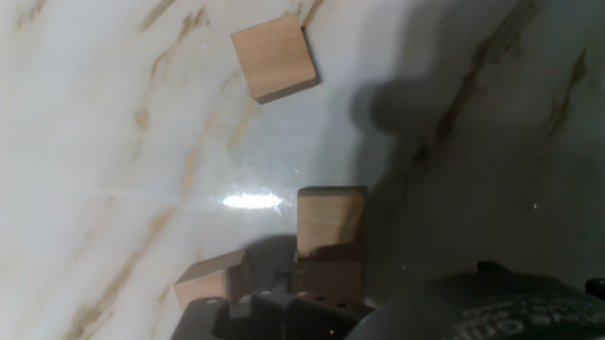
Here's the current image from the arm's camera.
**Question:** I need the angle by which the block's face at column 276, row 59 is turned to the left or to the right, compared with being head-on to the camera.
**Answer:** 4 deg left

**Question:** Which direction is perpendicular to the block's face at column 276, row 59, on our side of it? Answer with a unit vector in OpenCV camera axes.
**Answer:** [-0.01, 0.08, -1.00]

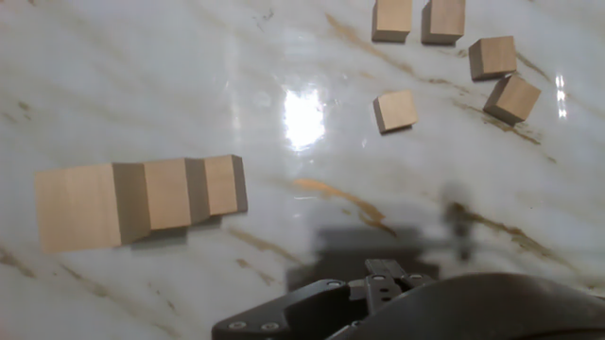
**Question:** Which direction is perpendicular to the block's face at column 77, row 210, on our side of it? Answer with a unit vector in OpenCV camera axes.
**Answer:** [-0.01, -0.03, -1.00]

